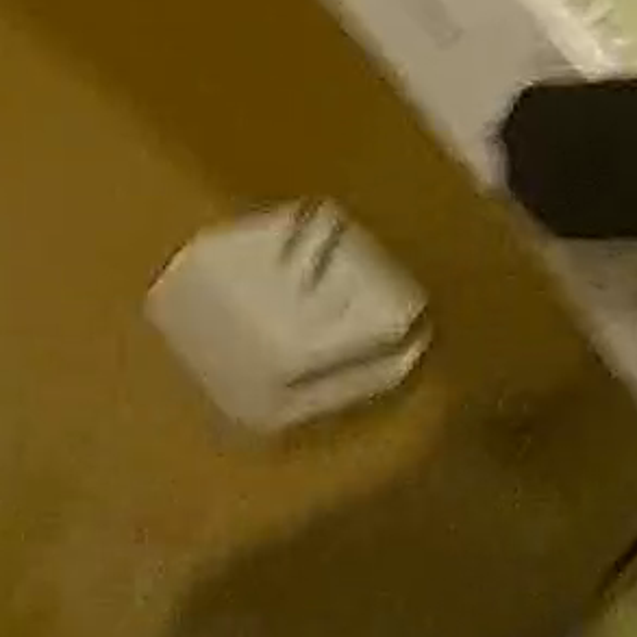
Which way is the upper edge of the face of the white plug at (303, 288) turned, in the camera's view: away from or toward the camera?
Away from the camera
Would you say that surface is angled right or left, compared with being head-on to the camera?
Right
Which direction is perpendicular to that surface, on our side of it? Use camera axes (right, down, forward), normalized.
[0.29, -0.66, -0.70]
